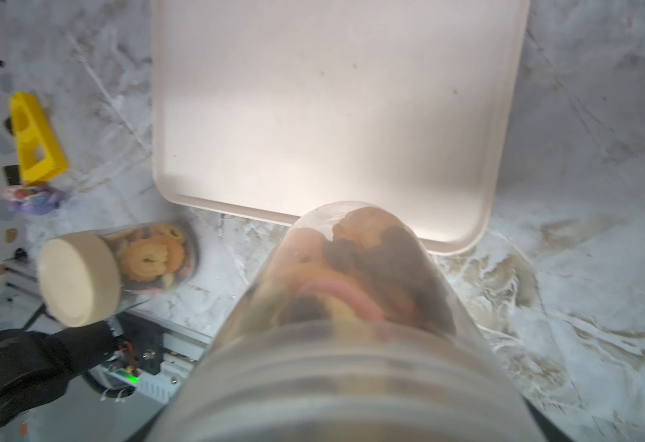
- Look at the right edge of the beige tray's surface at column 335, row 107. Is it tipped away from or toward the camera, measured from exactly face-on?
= Toward
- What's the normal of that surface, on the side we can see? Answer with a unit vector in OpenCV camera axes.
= x=-0.40, y=0.13, z=-0.91
